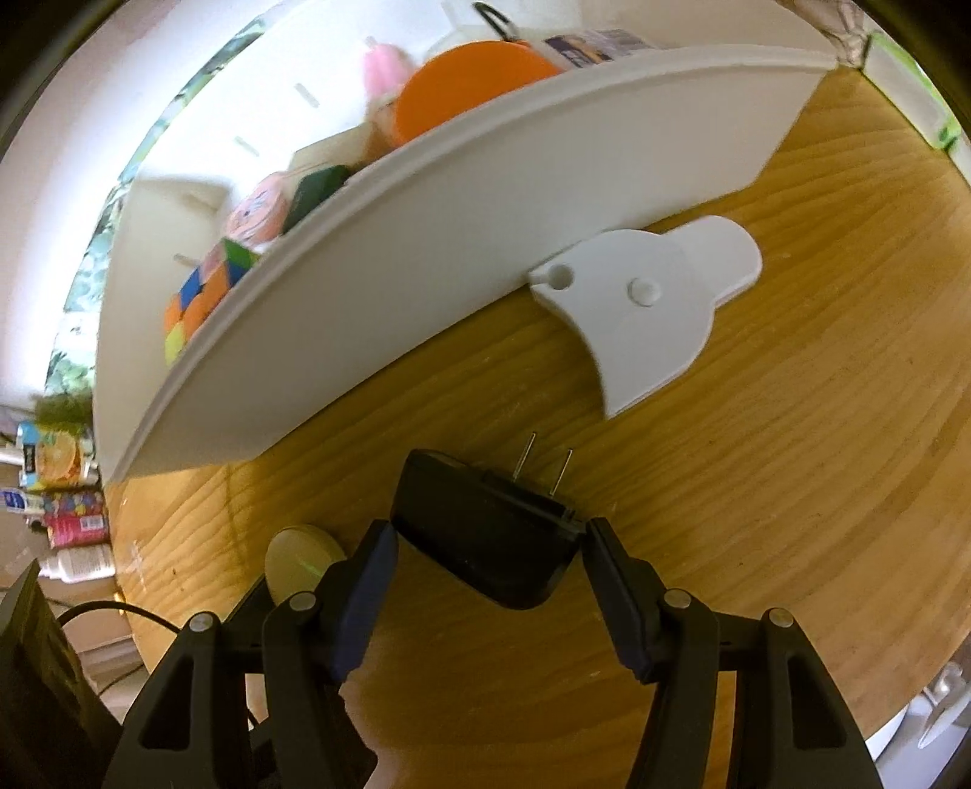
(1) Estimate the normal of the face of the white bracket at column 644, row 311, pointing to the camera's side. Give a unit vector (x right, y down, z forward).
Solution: (-0.27, -0.13, -0.96)
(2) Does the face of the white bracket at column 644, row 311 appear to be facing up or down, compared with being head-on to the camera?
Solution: up
